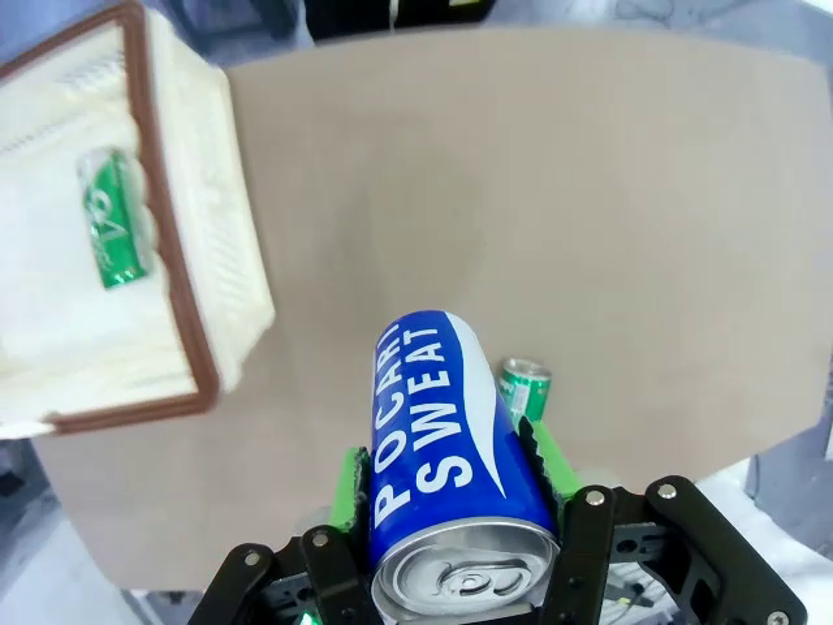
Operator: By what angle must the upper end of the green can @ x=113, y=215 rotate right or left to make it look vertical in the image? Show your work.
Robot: Ends: upper x=104, y=147; lower x=126, y=283
Result: turn it 9° right
